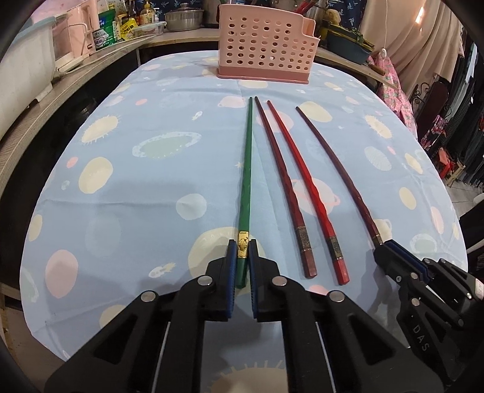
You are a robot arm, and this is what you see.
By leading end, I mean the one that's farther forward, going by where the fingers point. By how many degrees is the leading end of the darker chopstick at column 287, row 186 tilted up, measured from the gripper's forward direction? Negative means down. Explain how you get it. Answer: Ends: upper column 255, row 96; lower column 311, row 278
Axis, lower to upper (right, down, forward): (-0.12, -0.84, 0.53)
Fingers: (-0.01, -0.27, 0.96)
Result: 42
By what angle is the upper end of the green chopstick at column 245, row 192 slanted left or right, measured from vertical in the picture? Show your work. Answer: Ends: upper column 250, row 97; lower column 240, row 288
Result: 3 deg right
